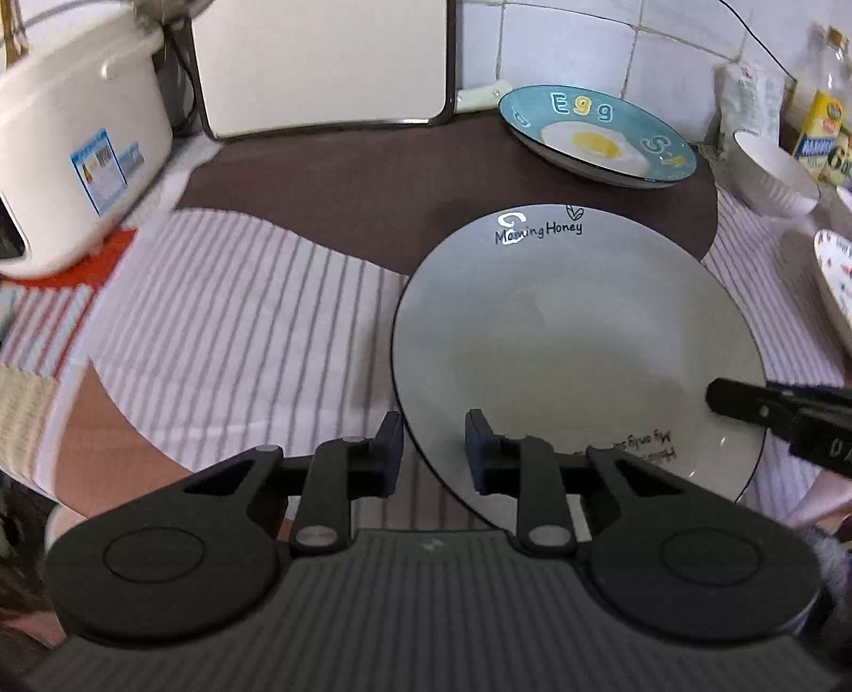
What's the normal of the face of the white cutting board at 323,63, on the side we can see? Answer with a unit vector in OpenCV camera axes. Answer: (-0.04, 0.73, -0.68)
